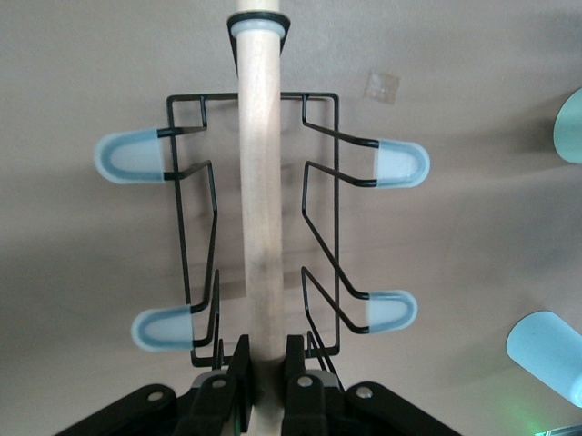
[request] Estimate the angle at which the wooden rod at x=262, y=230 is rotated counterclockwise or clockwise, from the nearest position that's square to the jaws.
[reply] 0°.
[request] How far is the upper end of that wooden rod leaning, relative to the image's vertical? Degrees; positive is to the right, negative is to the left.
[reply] -2
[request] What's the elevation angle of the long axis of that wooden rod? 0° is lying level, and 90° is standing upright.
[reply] 8°.
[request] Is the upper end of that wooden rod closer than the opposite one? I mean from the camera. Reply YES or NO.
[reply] YES
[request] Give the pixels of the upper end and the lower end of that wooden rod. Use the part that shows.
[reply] x=255, y=30 and x=270, y=435
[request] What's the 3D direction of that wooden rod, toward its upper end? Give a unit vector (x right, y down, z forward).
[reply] [-0.02, -0.98, -0.20]
